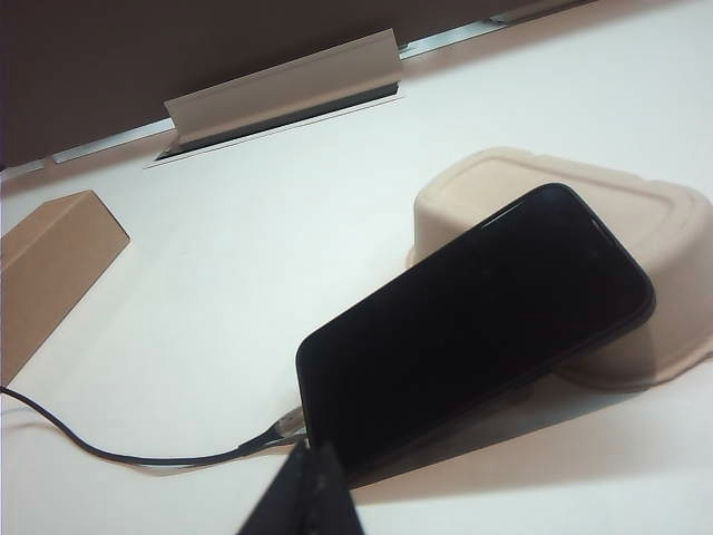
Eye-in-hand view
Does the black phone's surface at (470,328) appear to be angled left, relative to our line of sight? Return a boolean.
True
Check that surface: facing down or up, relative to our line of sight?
Up
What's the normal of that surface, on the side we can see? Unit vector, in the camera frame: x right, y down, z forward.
[-0.54, -0.46, -0.70]
